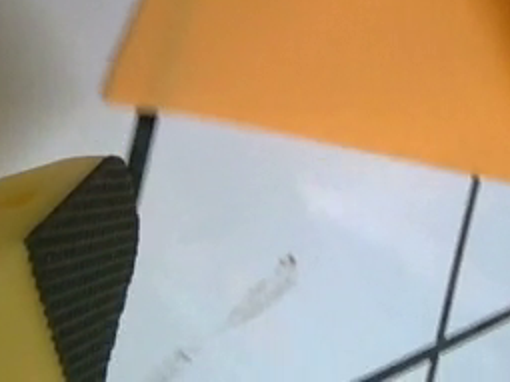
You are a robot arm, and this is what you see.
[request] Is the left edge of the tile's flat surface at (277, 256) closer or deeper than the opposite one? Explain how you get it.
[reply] Normal (right, down, forward): (0.65, 0.39, -0.66)
Result: Closer.
